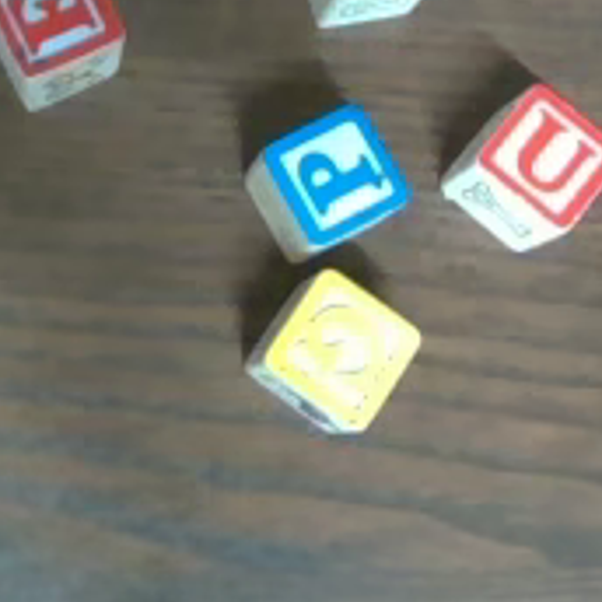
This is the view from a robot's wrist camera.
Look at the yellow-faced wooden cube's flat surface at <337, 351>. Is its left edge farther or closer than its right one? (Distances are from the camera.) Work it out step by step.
Normal (right, down, forward): x=0.20, y=-0.10, z=-0.98
Result: Closer.
